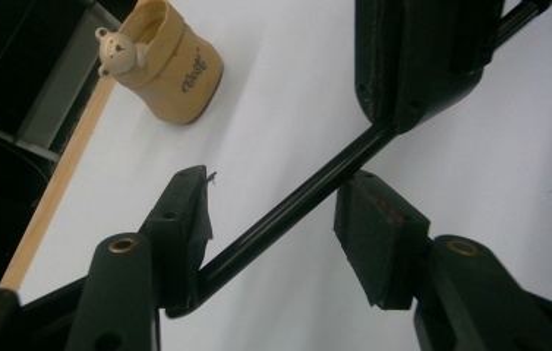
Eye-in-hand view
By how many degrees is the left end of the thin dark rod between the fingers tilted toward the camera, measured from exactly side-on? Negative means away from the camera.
2

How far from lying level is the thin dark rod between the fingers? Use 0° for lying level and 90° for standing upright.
9 degrees

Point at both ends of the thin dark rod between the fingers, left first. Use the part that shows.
x=193, y=295 and x=391, y=124

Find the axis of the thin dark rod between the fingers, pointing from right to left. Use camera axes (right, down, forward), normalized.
(-0.75, 0.66, -0.07)

